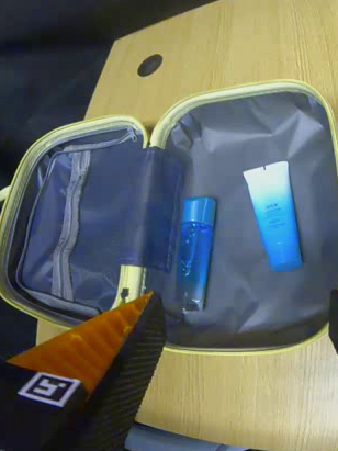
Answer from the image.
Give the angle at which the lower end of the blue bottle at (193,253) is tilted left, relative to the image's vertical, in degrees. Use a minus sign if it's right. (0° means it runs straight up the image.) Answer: 6
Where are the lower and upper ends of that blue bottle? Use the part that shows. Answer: (188,310) and (199,196)
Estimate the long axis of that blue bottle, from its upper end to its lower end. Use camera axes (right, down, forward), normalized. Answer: x=-0.11, y=0.98, z=-0.14
